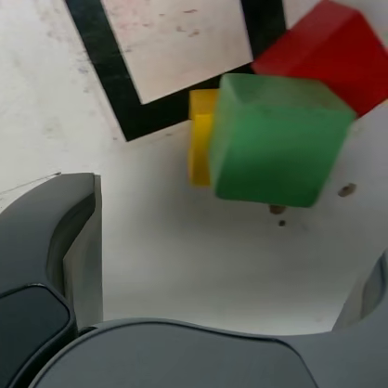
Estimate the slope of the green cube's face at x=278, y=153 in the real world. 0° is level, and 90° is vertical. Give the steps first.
Normal (right, down, forward): [0.03, 0.54, -0.84]
Up: [0.07, 0.53, -0.84]
Result: 3°
